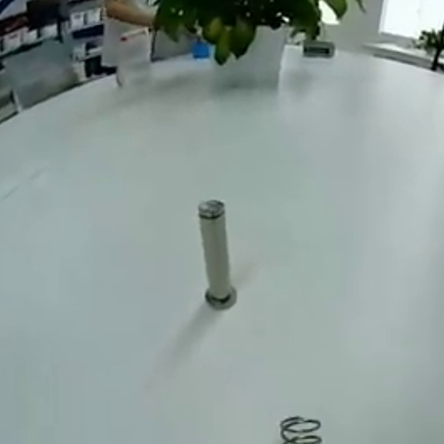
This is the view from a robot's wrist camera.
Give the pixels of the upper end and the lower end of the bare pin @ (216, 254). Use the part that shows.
(211, 200) and (222, 308)
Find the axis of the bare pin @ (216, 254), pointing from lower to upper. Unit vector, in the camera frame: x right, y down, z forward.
[-0.07, -0.83, -0.55]
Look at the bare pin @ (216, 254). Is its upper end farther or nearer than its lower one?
Nearer
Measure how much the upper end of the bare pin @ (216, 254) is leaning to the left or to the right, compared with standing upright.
0 degrees
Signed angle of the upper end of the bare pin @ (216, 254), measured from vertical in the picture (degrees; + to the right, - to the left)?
-6
